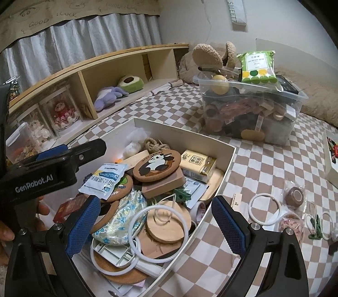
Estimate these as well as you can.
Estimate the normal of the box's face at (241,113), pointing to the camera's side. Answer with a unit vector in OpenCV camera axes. x=-0.39, y=0.68, z=-0.62
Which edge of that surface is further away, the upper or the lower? lower
